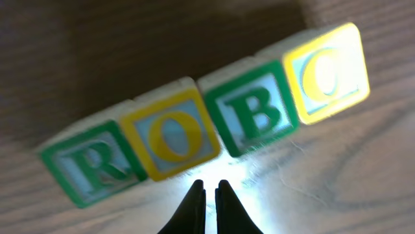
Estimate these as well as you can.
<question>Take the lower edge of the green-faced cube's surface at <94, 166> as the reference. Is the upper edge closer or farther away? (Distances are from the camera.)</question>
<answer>Closer</answer>
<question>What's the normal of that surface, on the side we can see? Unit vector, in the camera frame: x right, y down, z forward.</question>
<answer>[0.12, 0.28, -0.95]</answer>
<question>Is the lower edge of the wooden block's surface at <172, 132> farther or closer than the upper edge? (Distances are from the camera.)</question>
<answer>Farther</answer>
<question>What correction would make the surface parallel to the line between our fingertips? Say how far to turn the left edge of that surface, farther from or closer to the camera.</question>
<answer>Turn it 7° farther from the camera</answer>
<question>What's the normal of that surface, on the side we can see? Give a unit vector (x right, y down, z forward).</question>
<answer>[0.11, 0.26, -0.96]</answer>
